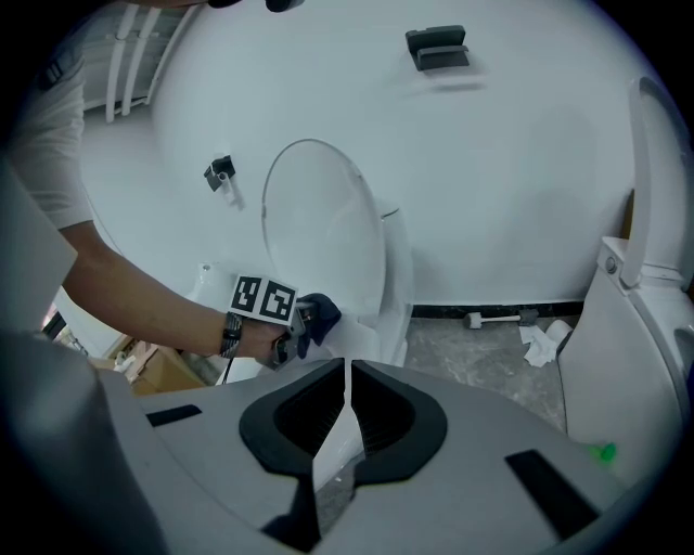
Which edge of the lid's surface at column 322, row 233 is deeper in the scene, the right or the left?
The left edge
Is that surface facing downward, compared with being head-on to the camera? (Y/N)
Y
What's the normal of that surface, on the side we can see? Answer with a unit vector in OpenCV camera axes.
[-0.44, 0.37, -0.82]
